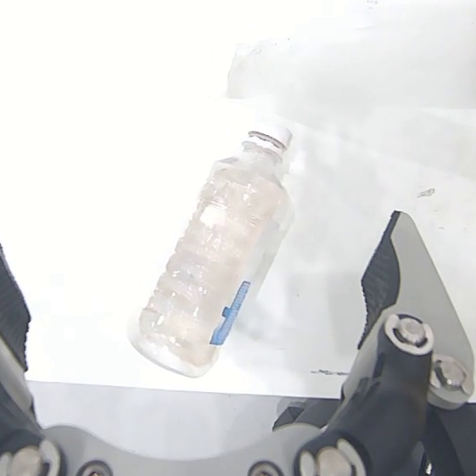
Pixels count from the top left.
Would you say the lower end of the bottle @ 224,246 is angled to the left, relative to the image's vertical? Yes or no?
yes

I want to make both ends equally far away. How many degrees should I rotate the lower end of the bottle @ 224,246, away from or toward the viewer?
turn it 2° away from the viewer

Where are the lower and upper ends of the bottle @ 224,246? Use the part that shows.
163,368 and 282,127

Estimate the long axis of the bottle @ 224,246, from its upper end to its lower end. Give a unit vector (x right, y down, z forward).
x=-0.44, y=0.89, z=-0.06

